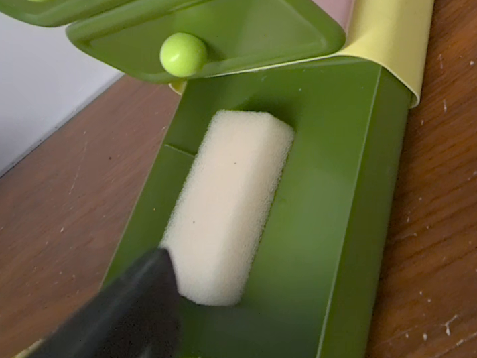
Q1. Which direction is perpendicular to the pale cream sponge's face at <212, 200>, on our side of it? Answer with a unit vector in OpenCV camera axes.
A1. [-0.69, -0.34, -0.64]

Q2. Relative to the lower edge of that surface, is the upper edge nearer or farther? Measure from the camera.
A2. farther

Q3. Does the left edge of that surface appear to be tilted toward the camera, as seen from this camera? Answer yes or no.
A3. no

